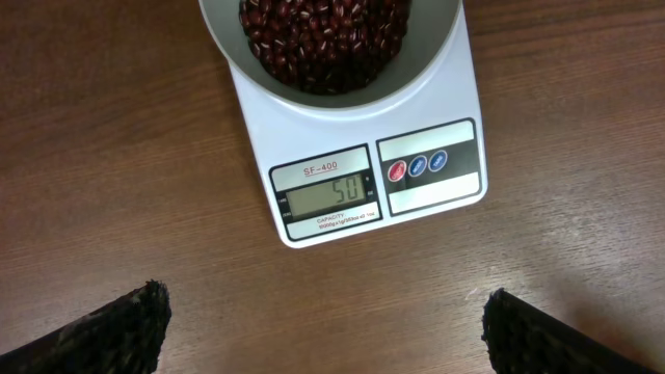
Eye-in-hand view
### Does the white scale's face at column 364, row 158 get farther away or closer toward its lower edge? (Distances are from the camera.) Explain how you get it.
Normal (right, down, forward): x=0.08, y=0.25, z=-0.96
Result: farther away

